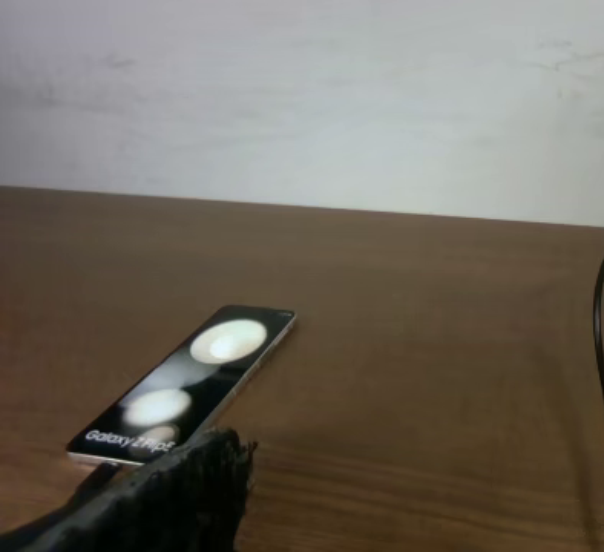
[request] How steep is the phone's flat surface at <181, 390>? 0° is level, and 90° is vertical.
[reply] 0 deg
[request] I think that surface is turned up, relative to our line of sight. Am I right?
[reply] Yes
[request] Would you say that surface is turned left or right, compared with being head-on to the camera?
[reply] Left
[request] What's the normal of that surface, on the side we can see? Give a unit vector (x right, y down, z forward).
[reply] (-0.16, -0.87, -0.47)
